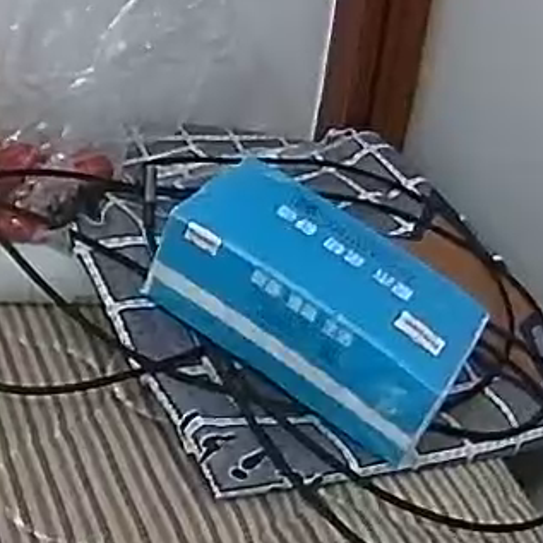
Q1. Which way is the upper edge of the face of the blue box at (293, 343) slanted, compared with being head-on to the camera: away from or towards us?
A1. towards us

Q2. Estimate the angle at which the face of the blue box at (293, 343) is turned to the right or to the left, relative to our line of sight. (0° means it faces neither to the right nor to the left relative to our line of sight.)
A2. to the left by 28°

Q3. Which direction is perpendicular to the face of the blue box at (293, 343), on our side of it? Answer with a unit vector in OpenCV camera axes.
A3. x=-0.43, y=0.39, z=-0.81

